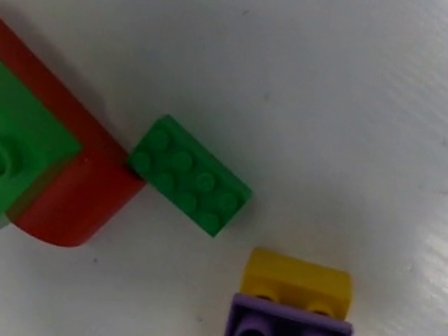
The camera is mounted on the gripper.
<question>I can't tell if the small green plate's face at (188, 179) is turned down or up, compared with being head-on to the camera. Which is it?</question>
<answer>Down.</answer>
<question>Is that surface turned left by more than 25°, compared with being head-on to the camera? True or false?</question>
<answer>False.</answer>
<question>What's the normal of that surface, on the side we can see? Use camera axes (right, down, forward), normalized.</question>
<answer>x=-0.17, y=0.20, z=-0.96</answer>
